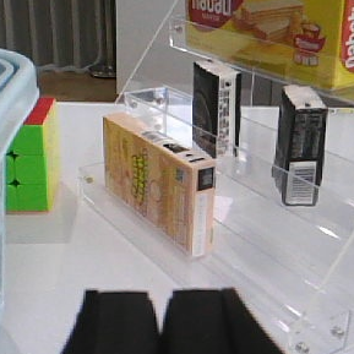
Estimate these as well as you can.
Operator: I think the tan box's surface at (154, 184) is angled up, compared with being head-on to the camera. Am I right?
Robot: No
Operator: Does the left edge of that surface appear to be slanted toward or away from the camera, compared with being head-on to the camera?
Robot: Away
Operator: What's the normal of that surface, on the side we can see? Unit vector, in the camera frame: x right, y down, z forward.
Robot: x=-0.82, y=0.29, z=-0.49
